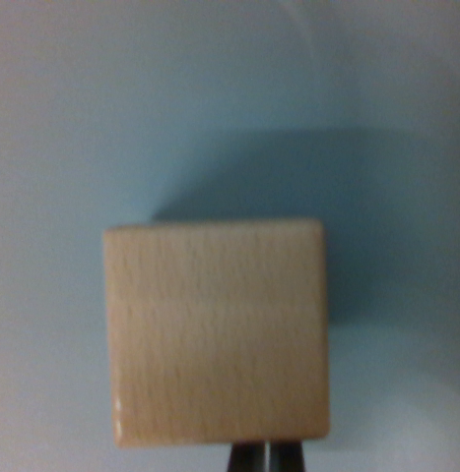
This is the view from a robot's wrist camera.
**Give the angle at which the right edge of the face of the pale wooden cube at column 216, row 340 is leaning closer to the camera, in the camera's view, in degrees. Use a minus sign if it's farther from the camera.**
5

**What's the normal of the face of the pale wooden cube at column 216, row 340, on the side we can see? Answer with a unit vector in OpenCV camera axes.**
(-0.07, 0.06, -1.00)

